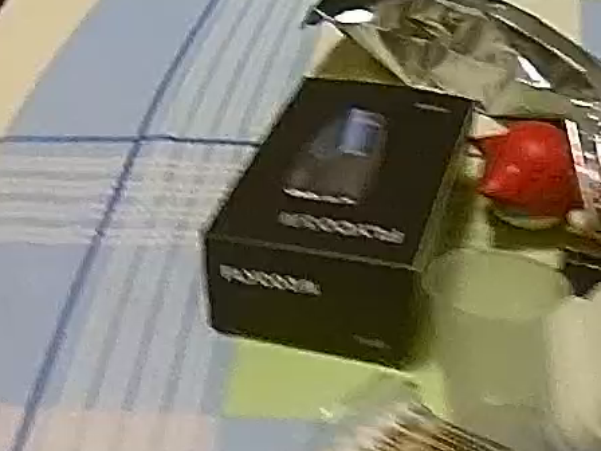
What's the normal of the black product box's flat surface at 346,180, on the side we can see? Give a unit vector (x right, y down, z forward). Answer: (-0.02, -0.80, -0.59)
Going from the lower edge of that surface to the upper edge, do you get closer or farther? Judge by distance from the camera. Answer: farther
